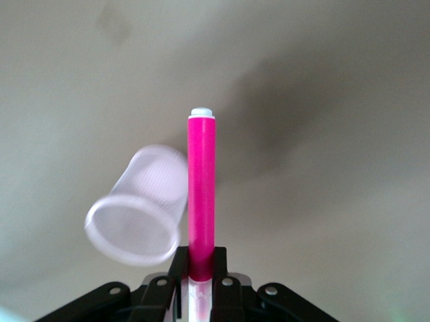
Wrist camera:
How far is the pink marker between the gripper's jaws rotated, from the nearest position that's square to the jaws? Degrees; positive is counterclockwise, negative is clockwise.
-2
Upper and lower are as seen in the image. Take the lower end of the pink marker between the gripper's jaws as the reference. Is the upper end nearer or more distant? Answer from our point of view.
Nearer
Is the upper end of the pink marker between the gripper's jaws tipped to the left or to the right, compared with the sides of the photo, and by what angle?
0°
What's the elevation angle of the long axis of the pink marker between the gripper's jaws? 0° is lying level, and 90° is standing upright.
25°
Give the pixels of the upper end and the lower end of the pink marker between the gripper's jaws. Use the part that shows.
[202, 107] and [201, 281]
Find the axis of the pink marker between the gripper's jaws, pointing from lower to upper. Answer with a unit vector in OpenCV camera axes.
(0.02, -0.99, -0.16)
